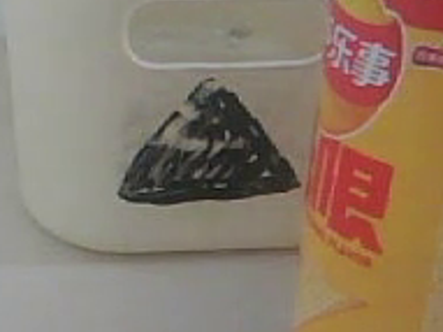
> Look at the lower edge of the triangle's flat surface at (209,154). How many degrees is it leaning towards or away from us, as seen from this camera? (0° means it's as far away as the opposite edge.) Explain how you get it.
Normal (right, down, forward): (0.14, 0.57, -0.81)
Result: away by 35 degrees
